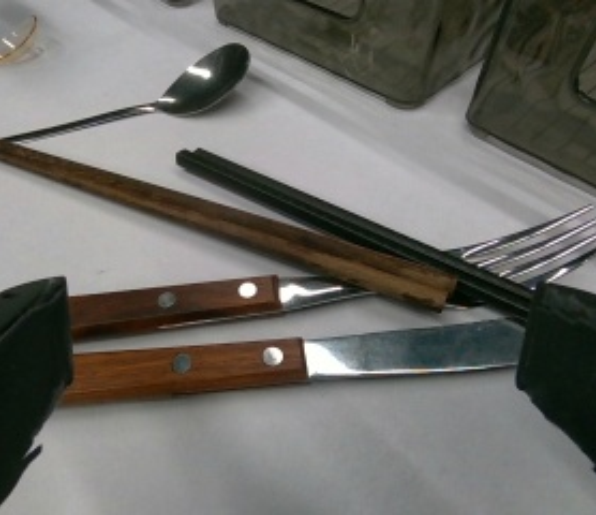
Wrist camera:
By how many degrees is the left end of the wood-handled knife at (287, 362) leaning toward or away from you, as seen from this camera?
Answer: 8 deg toward me
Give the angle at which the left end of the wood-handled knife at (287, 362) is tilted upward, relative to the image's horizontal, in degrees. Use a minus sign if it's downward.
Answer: -5
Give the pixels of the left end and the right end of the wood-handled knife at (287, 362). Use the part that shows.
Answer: (63, 380) and (524, 341)
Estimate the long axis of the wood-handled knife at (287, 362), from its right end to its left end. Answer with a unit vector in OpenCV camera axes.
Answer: [-0.98, 0.07, -0.16]
